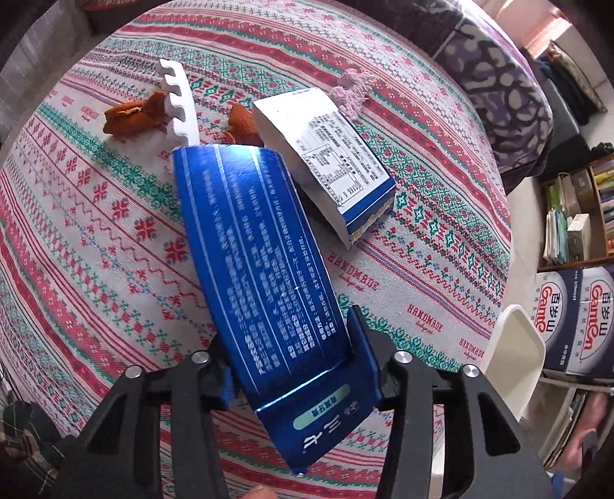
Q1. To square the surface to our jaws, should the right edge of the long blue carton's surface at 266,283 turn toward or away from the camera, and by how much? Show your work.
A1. Normal (right, down, forward): x=0.54, y=-0.18, z=-0.82
Line between the fingertips: x=1.00, y=0.01, z=0.03
Result: Turn it 31 degrees toward the camera.

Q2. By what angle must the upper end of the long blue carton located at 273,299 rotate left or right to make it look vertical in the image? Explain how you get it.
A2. Ends: upper 217,133; lower 344,457
Result: Turn it 21 degrees right.

